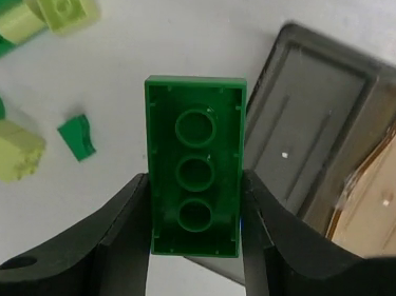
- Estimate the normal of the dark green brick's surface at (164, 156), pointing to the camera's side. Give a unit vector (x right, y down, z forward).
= (-0.03, 0.31, -0.95)
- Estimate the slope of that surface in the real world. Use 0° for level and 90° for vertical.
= 10°
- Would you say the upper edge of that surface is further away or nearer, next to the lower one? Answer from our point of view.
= nearer
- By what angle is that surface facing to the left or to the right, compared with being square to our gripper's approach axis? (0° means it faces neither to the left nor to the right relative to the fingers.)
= 1° right
